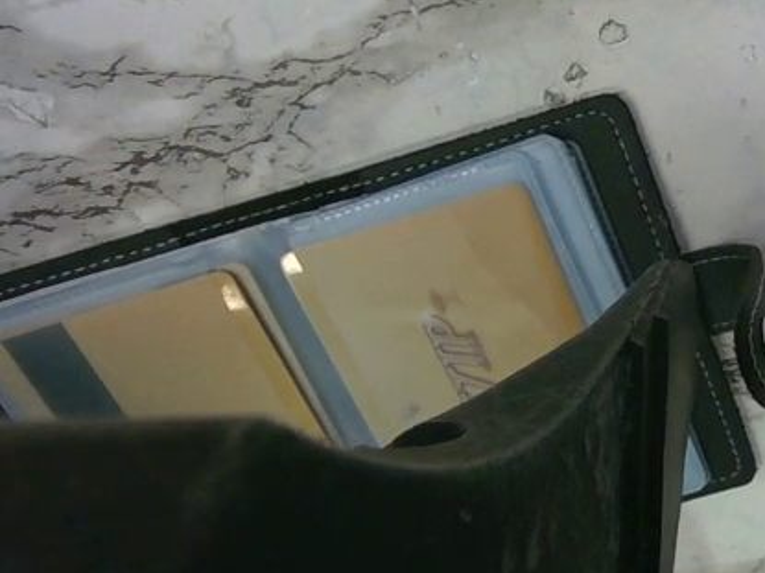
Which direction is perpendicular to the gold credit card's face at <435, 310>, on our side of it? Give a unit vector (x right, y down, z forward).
x=-0.39, y=0.36, z=-0.85
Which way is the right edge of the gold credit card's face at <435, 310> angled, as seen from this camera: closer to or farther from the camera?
Closer to the camera.
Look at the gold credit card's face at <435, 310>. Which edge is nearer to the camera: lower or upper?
The upper edge.
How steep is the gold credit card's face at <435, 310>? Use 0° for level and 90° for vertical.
4 degrees.
